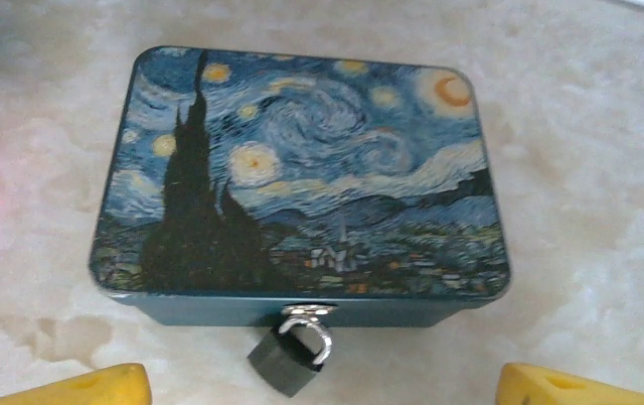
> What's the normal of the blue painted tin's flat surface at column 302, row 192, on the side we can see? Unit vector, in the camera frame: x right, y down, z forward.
x=0.11, y=-0.46, z=-0.88
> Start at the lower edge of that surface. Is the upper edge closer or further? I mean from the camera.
Further
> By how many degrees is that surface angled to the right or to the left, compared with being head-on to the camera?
4° to the right
